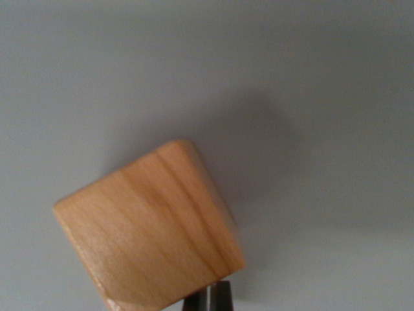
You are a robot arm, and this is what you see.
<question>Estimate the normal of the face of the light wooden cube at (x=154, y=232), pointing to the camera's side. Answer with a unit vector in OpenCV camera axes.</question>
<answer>x=-0.03, y=0.05, z=-1.00</answer>
